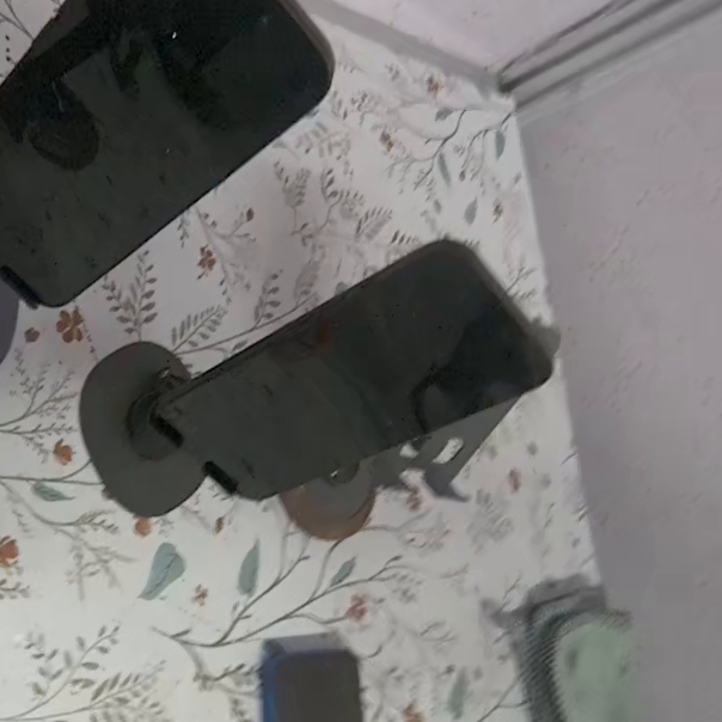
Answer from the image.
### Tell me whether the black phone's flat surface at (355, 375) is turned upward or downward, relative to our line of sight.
down

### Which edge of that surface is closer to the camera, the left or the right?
right

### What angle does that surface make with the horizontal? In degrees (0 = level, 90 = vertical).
75°

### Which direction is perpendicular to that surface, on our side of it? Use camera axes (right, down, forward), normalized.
[-0.12, 0.61, -0.78]

